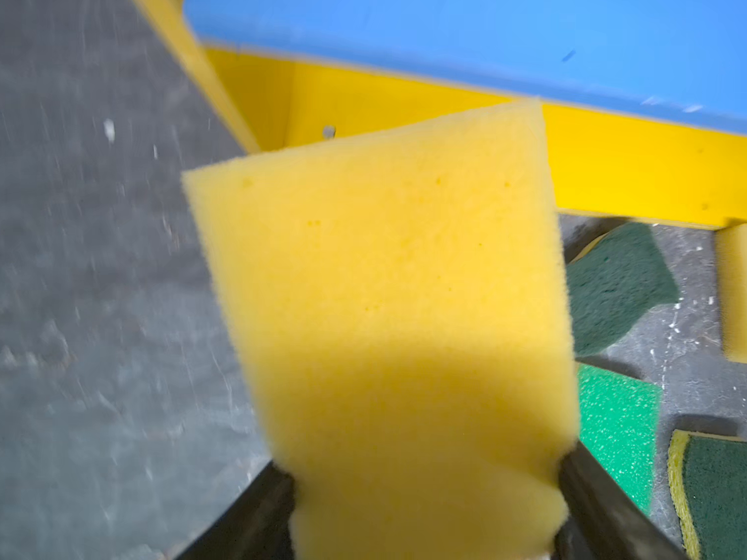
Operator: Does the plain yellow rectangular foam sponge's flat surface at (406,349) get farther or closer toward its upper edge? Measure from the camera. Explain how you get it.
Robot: Normal (right, down, forward): x=-0.10, y=0.24, z=-0.97
Result: Closer.
